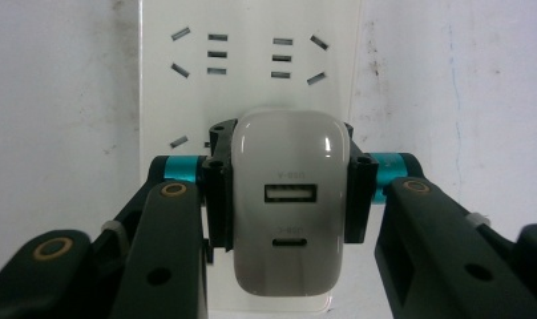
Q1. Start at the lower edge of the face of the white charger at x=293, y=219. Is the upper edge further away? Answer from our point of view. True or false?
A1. false

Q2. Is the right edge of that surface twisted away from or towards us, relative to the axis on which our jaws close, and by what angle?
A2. 1 degree away from us

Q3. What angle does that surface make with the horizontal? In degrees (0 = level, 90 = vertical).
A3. 4 degrees

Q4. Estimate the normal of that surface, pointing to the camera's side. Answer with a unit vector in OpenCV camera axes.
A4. (0.07, 0.24, -0.97)

